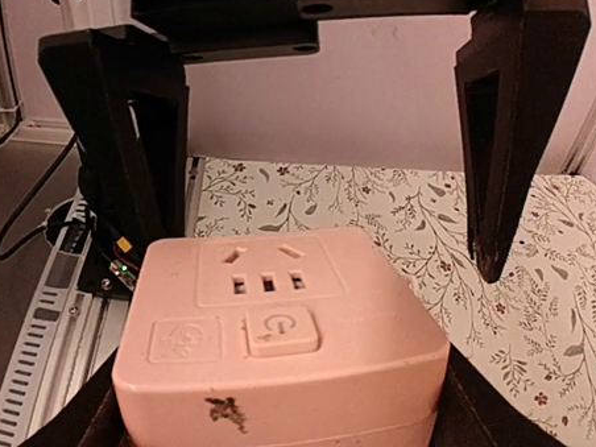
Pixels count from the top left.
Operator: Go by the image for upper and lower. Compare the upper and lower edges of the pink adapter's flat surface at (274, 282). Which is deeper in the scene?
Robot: Upper.
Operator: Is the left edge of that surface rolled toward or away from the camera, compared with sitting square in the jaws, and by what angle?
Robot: 0 degrees.
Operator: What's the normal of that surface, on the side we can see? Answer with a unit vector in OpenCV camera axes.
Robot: x=-0.01, y=-0.91, z=-0.40
